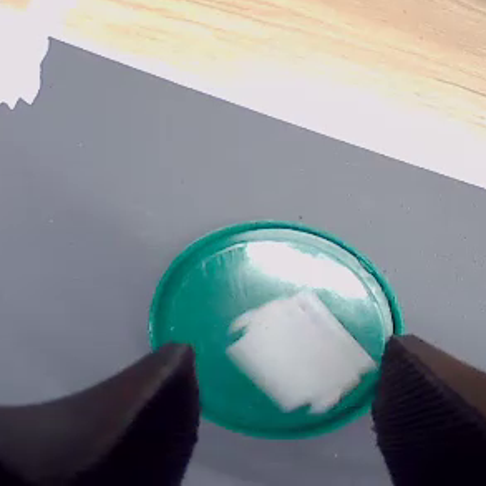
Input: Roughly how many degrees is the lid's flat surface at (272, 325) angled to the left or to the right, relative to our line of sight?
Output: To the left by 9°
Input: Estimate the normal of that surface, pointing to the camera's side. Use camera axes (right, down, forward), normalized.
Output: x=-0.21, y=-0.03, z=-0.98
